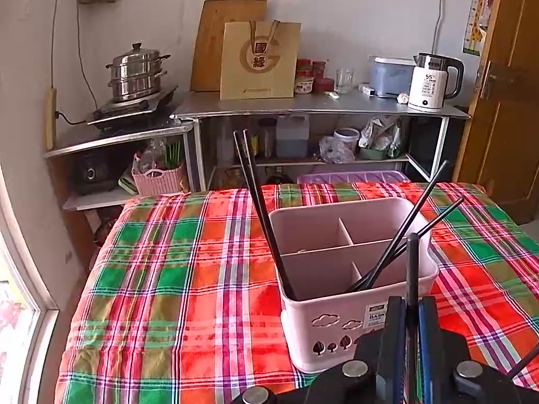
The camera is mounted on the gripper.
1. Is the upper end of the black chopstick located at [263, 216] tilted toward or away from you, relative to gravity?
away from me
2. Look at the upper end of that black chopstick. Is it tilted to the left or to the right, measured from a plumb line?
to the left
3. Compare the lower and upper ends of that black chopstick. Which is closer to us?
the upper end
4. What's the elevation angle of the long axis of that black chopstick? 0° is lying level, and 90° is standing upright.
73°
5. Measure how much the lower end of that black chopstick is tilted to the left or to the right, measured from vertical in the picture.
17° to the right
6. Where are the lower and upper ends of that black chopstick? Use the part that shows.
[293, 301] and [239, 129]
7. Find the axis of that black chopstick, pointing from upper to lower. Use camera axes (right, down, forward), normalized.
x=0.28, y=0.91, z=0.32
